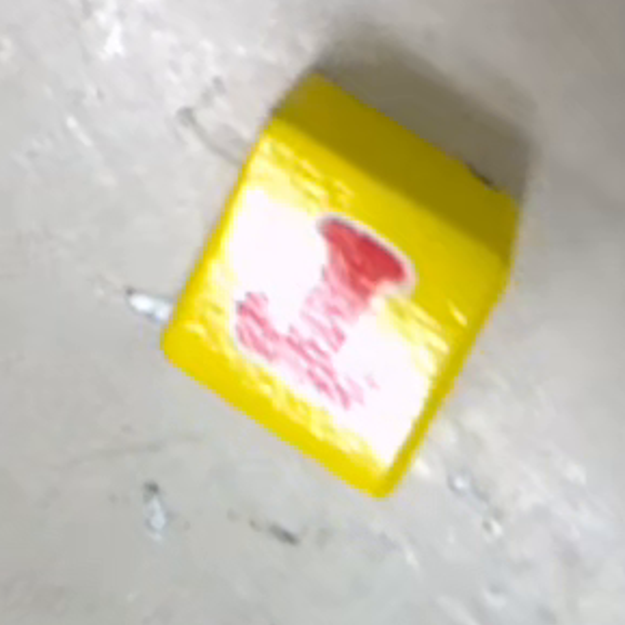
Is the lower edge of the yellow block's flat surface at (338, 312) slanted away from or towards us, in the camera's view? Away
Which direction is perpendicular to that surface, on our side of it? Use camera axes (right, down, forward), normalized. [-0.22, 0.37, -0.90]
